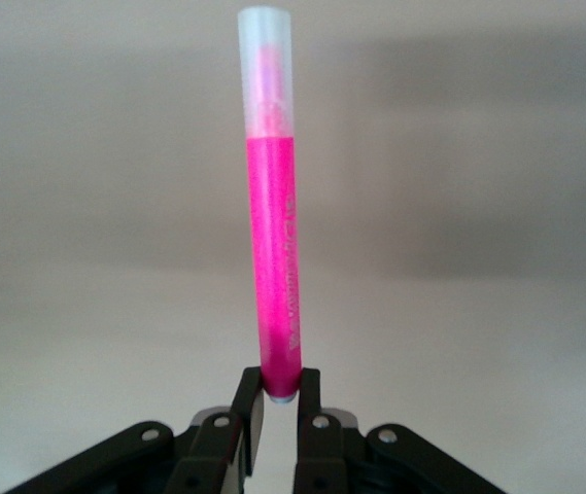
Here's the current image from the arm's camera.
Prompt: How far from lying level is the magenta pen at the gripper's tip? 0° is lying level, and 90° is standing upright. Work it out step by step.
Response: Ends: lower (285, 402); upper (262, 6)
Axis, upper to lower (right, down, forward): [0.04, 0.96, 0.28]
Up: [-0.16, 0.53, -0.84]
Result: 15 degrees.

